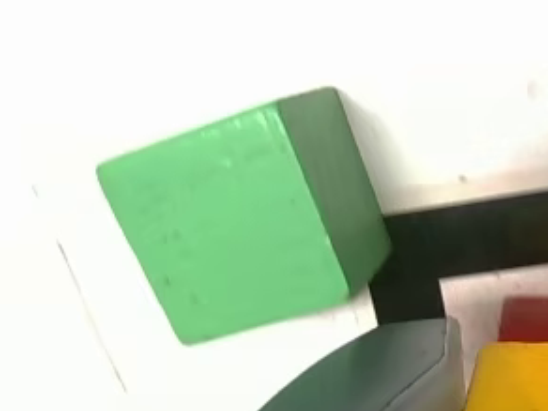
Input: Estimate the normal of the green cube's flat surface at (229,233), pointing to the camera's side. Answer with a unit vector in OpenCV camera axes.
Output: (-0.32, 0.21, -0.92)
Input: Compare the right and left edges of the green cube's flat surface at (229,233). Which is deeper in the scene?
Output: left
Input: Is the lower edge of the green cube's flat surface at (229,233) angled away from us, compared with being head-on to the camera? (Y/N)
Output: Y
